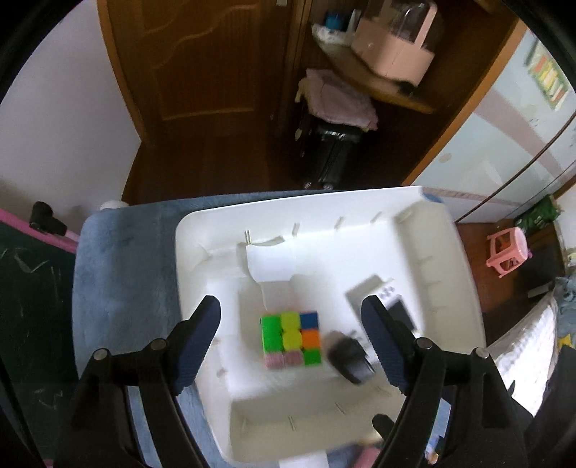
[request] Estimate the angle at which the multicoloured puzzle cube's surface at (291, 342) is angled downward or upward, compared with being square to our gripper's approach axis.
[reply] upward by 37°
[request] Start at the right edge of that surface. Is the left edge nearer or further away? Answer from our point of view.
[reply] nearer
